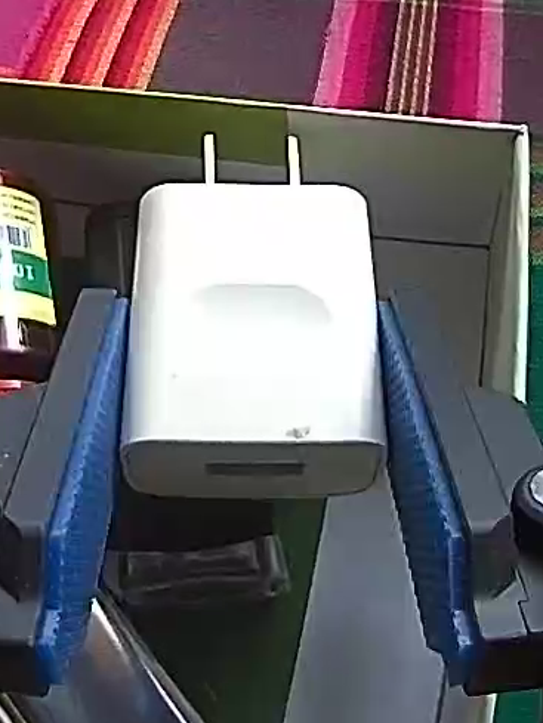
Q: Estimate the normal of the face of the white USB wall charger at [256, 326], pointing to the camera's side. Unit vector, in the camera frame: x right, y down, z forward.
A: (0.04, -0.43, -0.90)
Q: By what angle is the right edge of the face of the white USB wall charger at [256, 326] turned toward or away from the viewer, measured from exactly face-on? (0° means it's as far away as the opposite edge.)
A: Away by 2°
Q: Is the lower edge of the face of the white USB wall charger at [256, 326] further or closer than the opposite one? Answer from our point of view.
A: Closer
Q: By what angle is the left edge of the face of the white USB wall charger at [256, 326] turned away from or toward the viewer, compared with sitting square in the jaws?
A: 0°
